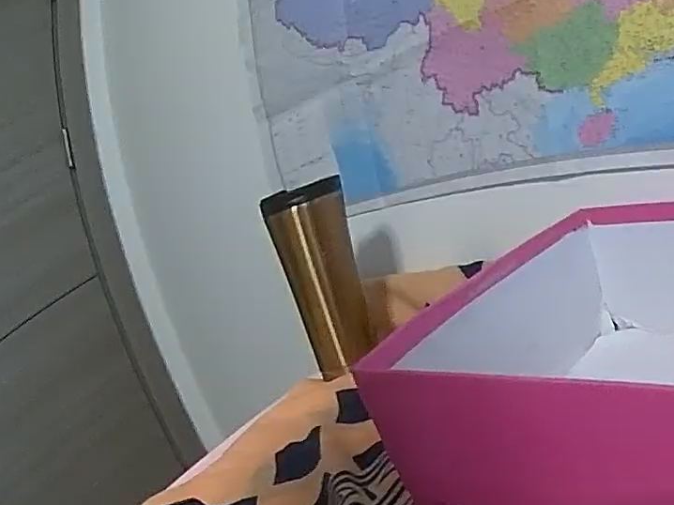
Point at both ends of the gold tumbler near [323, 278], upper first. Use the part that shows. [299, 184] and [352, 371]
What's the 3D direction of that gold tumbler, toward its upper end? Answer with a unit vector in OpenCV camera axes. [-0.29, -0.94, -0.17]
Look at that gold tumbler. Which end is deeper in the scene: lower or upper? Lower.
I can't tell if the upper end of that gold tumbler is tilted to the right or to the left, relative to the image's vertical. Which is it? Left.
